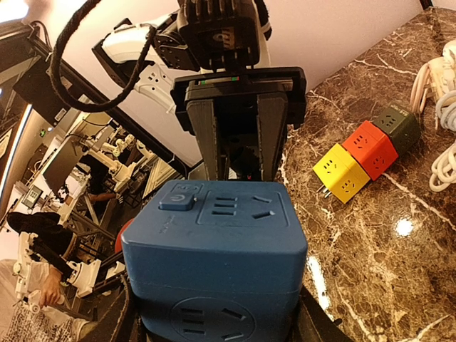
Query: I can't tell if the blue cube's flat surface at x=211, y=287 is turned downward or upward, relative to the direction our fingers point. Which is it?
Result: Up.
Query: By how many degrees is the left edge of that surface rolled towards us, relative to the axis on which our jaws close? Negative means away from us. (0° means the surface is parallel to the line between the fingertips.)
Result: -4
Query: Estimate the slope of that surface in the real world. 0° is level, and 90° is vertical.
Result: 68°.
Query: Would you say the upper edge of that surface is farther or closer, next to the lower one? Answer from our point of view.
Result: Closer.
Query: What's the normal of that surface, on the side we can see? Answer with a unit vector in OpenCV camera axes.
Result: (-0.05, 0.24, -0.97)
